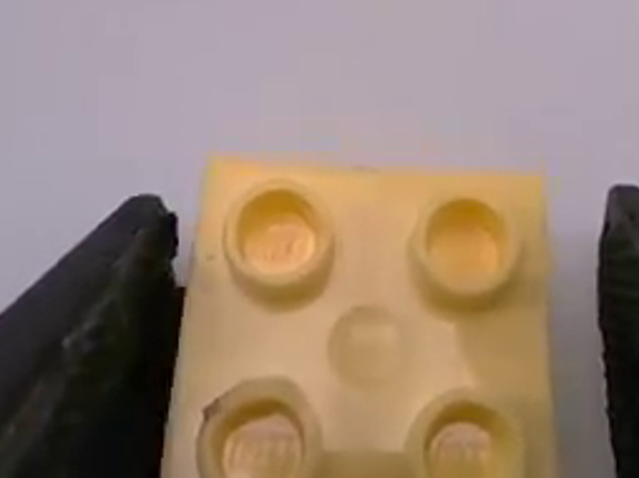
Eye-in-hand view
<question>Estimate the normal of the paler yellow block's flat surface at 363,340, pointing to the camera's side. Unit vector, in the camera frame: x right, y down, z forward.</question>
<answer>x=0.01, y=-0.28, z=-0.96</answer>
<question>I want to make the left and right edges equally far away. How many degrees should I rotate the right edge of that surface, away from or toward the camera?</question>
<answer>Turn it 3 degrees toward the camera</answer>
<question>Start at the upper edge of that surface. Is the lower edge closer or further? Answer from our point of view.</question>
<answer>Closer</answer>
